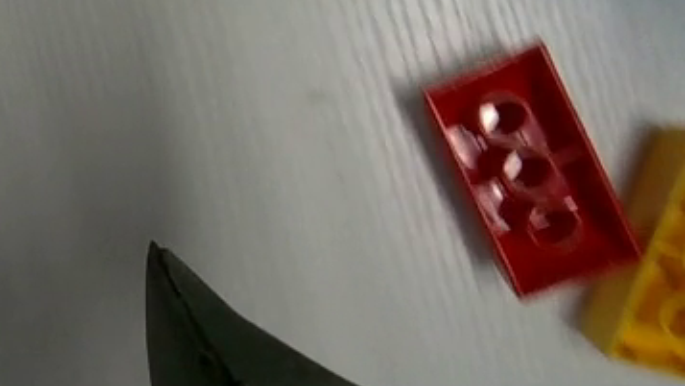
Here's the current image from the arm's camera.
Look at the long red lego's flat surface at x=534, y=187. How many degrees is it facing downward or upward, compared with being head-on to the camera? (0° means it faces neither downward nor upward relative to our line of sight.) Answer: down by 9 degrees
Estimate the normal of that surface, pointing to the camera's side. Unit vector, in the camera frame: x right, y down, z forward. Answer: [-0.01, 0.16, -0.99]
